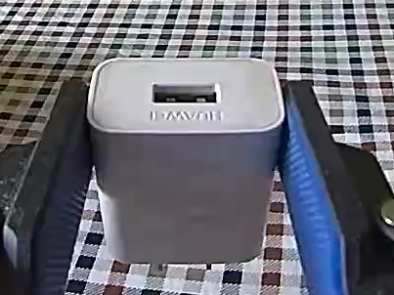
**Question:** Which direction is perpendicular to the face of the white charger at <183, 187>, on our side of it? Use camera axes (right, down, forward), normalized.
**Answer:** (0.03, 0.71, -0.70)

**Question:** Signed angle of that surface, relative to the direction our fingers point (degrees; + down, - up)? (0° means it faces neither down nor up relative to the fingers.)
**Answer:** 11

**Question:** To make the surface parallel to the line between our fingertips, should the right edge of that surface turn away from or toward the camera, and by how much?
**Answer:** 0°

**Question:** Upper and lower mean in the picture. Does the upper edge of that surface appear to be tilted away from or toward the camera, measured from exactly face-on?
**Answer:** Toward

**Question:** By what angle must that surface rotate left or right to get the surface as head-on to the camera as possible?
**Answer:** Turn it left by 1°

